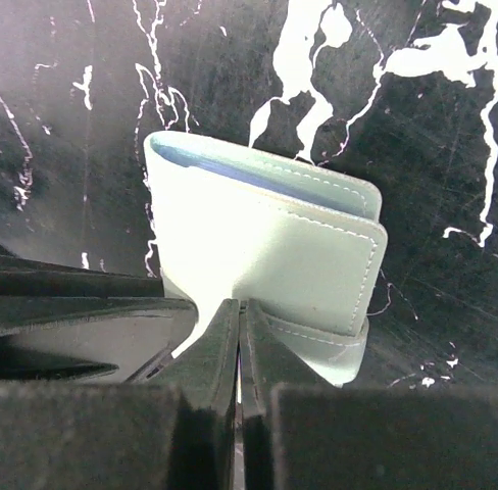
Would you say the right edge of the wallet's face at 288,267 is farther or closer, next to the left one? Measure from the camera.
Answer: Closer.
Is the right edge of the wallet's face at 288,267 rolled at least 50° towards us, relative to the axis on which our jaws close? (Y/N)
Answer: N
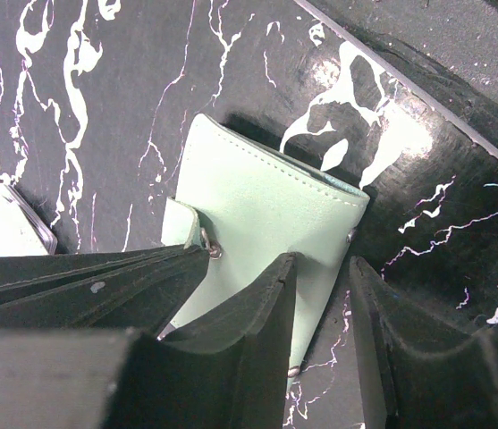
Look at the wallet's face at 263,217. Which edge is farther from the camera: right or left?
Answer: Left.
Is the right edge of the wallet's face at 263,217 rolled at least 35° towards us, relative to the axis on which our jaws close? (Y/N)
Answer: N
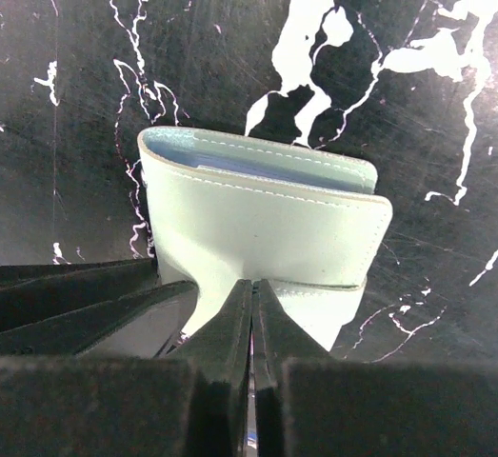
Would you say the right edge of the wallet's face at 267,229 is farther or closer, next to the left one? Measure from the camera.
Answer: Closer.
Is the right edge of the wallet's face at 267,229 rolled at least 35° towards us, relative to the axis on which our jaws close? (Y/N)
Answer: N
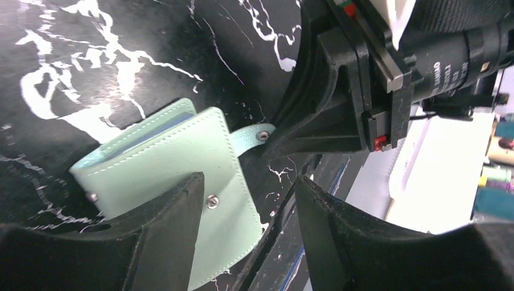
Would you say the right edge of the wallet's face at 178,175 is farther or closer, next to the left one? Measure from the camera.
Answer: Farther.
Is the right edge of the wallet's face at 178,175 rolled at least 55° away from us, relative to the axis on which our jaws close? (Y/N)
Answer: N
